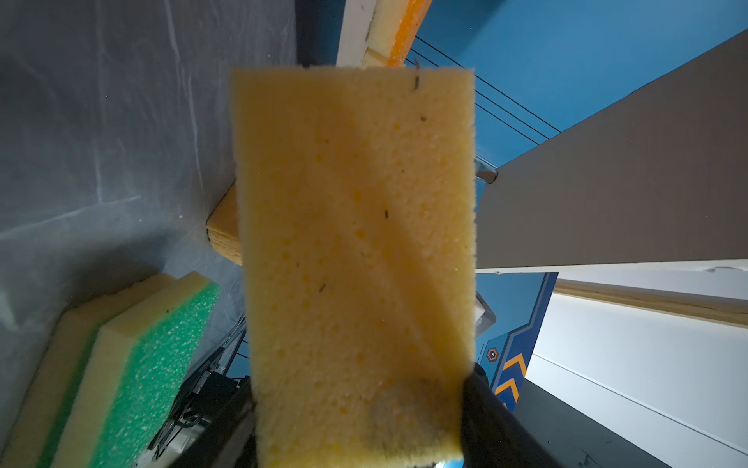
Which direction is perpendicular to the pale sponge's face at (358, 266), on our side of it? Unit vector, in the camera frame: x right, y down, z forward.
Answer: x=0.13, y=0.09, z=-0.99
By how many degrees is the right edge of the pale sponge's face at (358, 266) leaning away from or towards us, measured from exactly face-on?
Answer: Away from us by 4°
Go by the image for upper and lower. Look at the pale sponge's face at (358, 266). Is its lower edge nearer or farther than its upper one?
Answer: Farther
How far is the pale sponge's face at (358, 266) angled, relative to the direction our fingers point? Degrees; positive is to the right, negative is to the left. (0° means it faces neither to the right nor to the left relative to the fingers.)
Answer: 5
